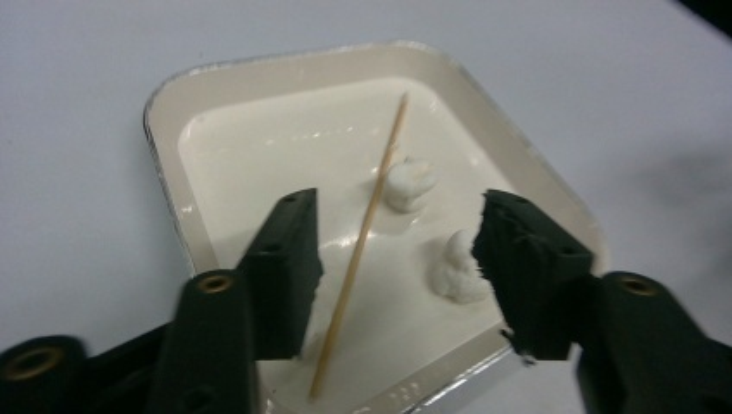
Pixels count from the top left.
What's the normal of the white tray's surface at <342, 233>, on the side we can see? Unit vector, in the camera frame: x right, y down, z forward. (0.20, -0.53, -0.82)
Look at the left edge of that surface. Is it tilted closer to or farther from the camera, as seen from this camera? closer
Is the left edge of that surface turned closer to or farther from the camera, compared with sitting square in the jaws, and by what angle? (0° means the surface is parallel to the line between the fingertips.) 12° closer
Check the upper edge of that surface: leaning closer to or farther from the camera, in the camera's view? farther
